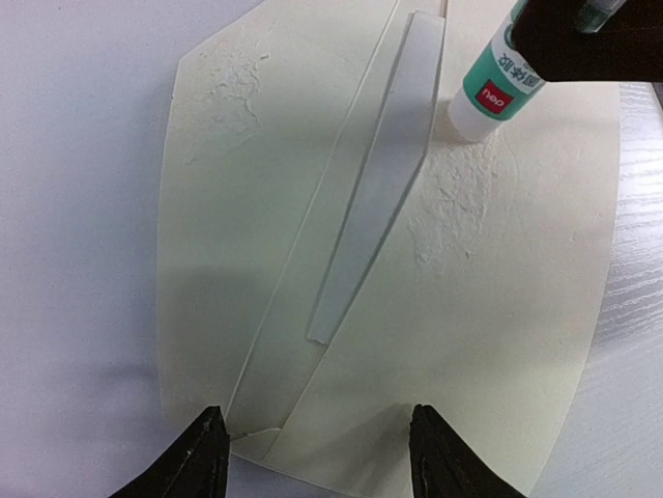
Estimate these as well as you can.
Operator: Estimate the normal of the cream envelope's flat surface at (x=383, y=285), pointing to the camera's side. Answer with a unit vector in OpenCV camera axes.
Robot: [0.03, -0.13, -0.99]
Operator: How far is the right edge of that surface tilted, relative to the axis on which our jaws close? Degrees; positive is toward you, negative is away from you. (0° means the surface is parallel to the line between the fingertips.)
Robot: 0
